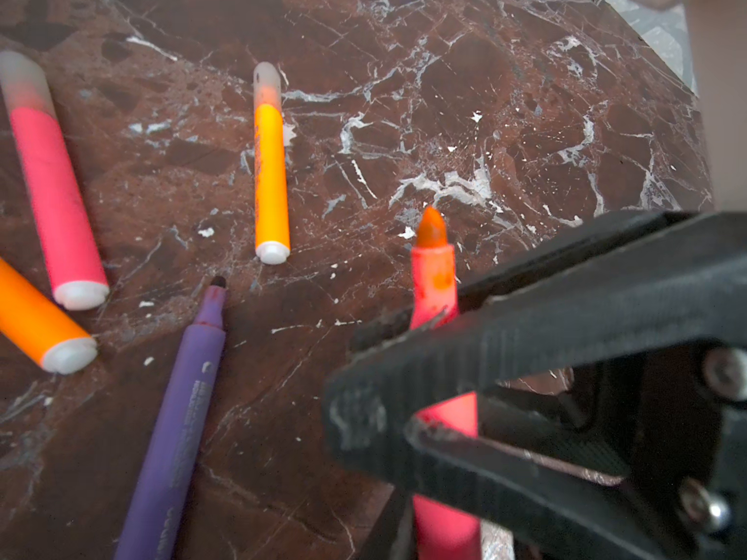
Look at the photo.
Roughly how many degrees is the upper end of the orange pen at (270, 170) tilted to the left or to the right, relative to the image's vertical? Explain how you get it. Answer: Ends: upper (265, 61); lower (273, 264)
Result: 2° left.
